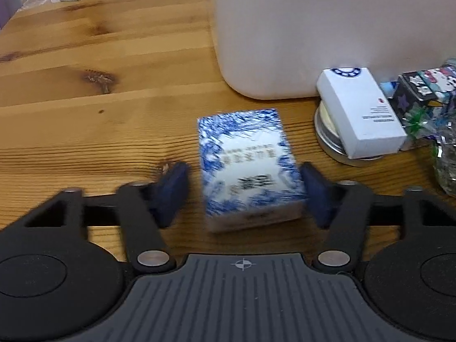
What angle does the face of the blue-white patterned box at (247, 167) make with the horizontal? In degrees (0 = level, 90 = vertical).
3°
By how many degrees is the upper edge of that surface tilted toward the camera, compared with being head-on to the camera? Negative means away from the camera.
-33
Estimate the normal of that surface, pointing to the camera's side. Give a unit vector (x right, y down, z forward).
[-0.08, -0.53, -0.84]
